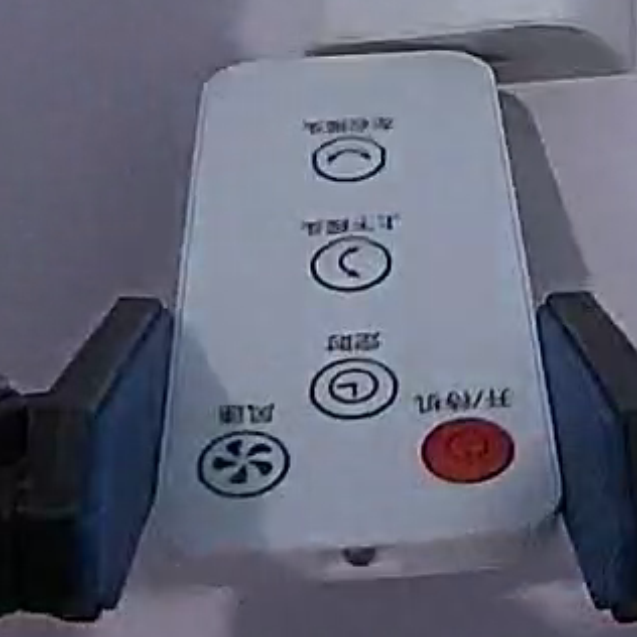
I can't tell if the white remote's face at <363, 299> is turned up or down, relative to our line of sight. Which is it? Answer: Up.
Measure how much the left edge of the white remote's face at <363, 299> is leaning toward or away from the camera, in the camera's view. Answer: 3 degrees away.
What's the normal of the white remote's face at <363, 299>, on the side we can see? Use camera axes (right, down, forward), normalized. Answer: (-0.07, -0.65, -0.76)
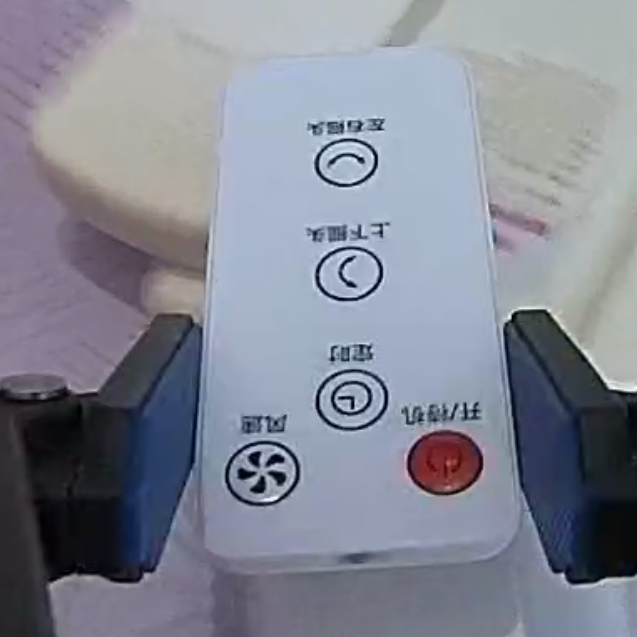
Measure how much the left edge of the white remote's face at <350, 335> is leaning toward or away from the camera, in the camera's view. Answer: 5 degrees away.
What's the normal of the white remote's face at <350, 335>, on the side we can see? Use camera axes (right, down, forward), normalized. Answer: (-0.09, -0.51, -0.86)
